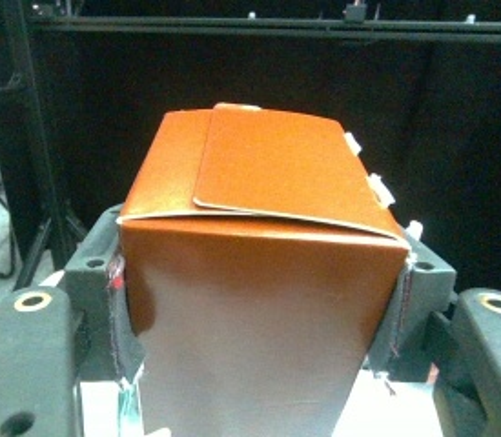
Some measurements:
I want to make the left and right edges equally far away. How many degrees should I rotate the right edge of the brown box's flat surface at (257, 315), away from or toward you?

Turn it toward me by 6°

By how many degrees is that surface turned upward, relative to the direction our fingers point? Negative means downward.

-12

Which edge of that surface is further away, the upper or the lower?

The lower edge

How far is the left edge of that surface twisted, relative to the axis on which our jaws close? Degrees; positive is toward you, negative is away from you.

-2

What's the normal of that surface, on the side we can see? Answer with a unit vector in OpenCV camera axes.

[0.07, 0.48, -0.87]

